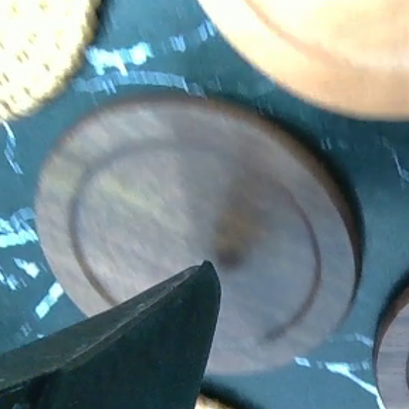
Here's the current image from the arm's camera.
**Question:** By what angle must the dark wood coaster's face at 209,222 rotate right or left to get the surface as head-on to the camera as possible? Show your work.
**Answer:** Normal (right, down, forward): (-0.32, 0.49, -0.81)
Result: Turn it right by 21°.

